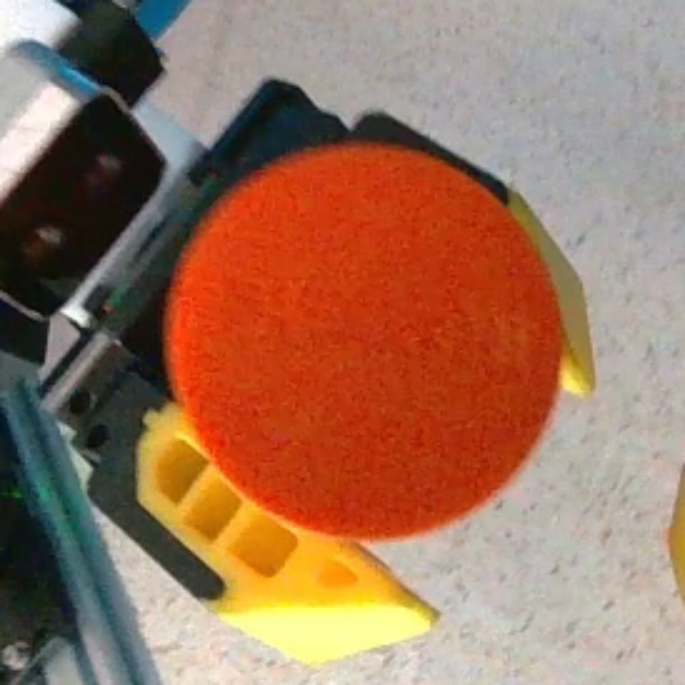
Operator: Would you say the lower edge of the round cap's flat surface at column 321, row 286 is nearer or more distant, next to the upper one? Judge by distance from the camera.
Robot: Nearer
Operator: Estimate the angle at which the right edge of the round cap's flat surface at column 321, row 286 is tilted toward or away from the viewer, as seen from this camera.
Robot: Toward by 4 deg
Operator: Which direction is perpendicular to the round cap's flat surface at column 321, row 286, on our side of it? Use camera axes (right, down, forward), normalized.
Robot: (-0.04, -0.14, -0.99)
